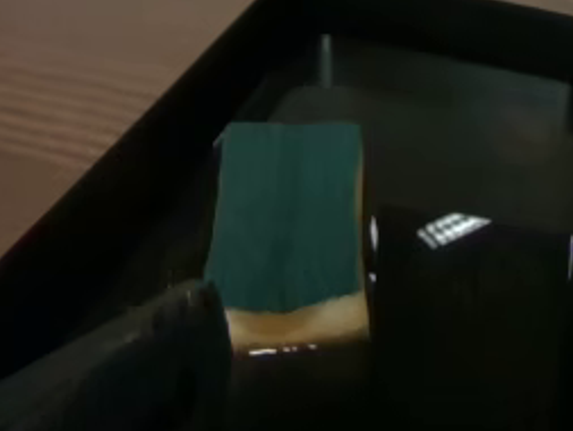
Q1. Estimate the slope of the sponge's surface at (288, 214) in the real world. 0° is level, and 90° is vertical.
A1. 3 deg

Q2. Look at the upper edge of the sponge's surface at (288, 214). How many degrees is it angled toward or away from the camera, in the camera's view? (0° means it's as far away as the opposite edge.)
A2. Away by 42 deg

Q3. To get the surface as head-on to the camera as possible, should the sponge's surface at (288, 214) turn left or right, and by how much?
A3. Turn it right by 4 deg

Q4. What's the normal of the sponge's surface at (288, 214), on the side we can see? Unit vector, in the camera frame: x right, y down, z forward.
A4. x=-0.05, y=-0.66, z=-0.74

